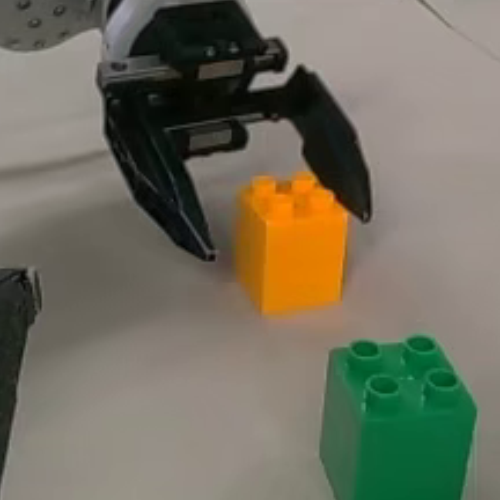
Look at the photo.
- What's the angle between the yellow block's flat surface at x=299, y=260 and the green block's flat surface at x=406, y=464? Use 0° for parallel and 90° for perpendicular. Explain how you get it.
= Normal (right, down, forward): x=0.32, y=0.47, z=-0.83
Other normal: x=0.17, y=0.41, z=-0.90
Result: 10°
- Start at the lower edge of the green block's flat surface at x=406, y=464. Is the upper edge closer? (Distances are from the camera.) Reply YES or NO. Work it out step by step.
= Normal (right, down, forward): x=0.17, y=0.41, z=-0.90
Result: YES
